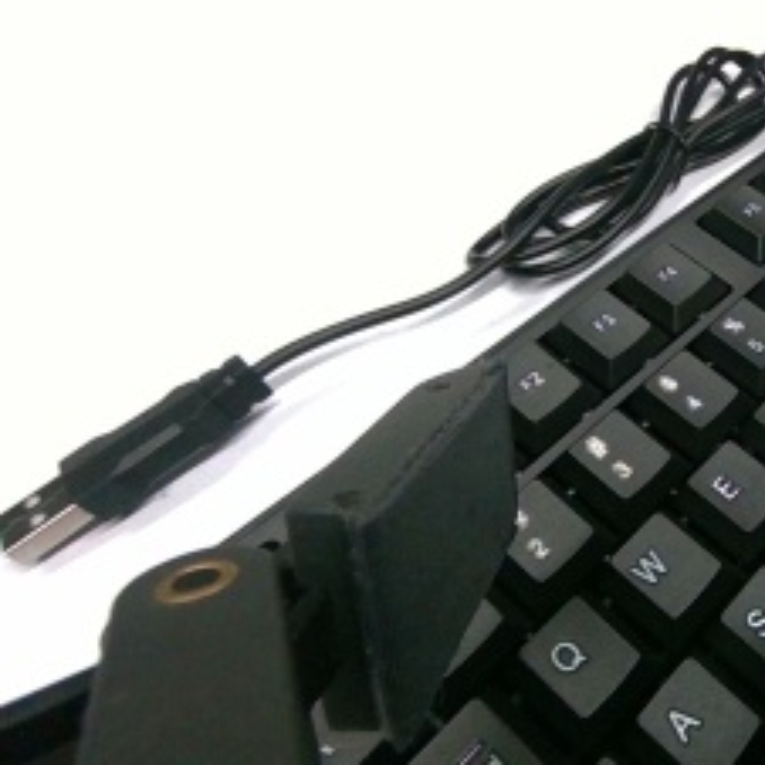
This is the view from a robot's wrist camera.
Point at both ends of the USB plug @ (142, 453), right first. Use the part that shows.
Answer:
(254, 373) and (2, 551)
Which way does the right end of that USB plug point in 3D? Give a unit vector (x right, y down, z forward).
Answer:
x=0.75, y=-0.65, z=0.13
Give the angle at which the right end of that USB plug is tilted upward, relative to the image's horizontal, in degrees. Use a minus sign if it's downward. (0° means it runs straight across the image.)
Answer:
35
